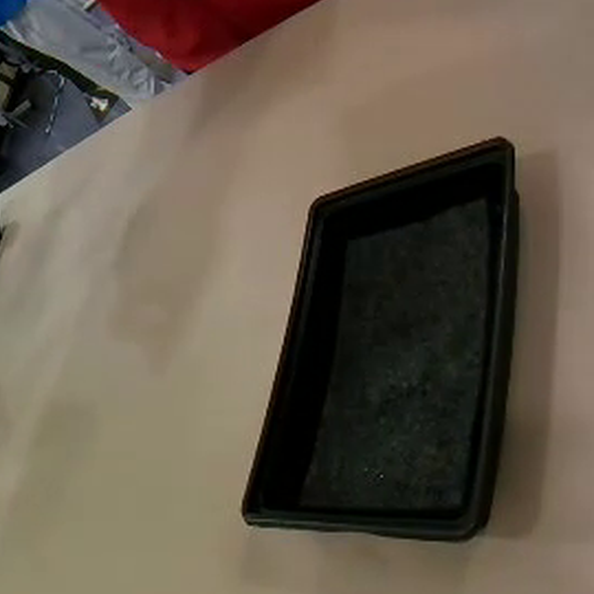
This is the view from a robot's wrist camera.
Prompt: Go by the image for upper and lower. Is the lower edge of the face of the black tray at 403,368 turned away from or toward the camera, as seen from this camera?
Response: toward

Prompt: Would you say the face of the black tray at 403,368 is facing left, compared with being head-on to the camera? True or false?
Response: true

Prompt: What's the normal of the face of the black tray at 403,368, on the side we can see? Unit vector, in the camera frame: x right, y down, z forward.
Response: [-0.66, -0.46, -0.60]

